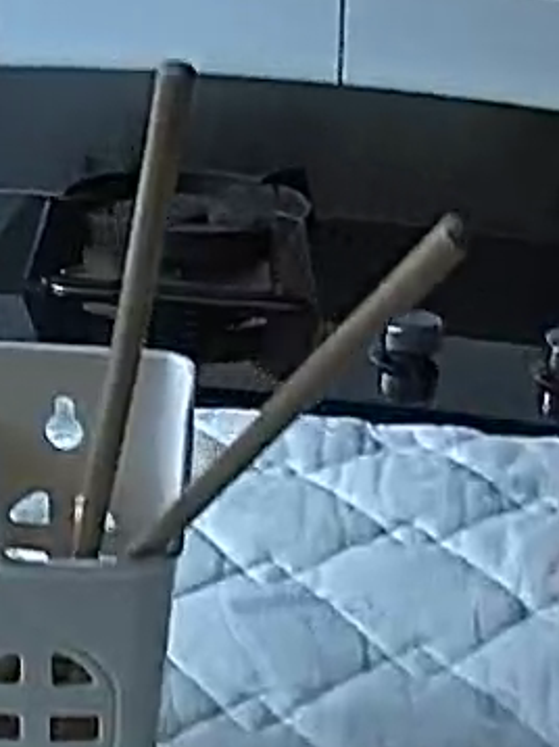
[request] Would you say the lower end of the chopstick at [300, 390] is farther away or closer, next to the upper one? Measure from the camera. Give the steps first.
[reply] Ends: lower [134, 558]; upper [463, 221]
Axis, upper to lower (right, down, forward): x=-0.62, y=0.64, z=0.46
Result: Farther away
